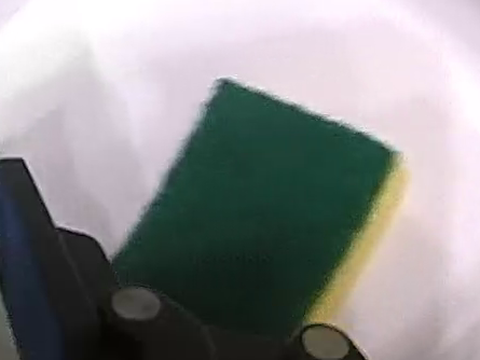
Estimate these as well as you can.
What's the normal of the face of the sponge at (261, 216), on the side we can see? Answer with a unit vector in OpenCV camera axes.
x=-0.35, y=-0.30, z=-0.89
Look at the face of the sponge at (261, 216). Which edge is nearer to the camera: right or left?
the right edge
